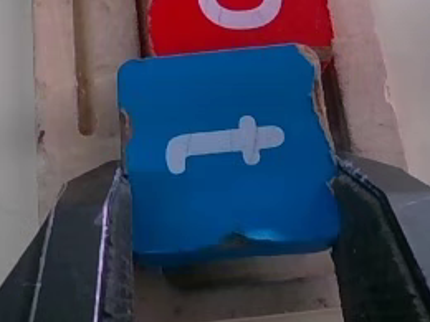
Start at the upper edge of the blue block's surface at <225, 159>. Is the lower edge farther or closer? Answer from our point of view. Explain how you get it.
Normal (right, down, forward): (-0.02, -0.35, -0.94)
Result: closer

